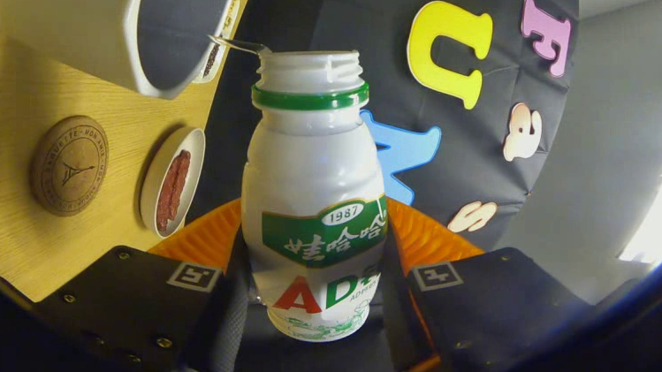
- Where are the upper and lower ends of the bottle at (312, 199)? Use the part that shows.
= (304, 49) and (324, 341)
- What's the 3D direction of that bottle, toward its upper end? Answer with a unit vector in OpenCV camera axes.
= (-0.04, -0.94, -0.35)
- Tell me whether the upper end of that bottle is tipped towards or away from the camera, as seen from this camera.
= towards the camera
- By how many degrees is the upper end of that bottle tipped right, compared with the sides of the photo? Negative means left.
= -4
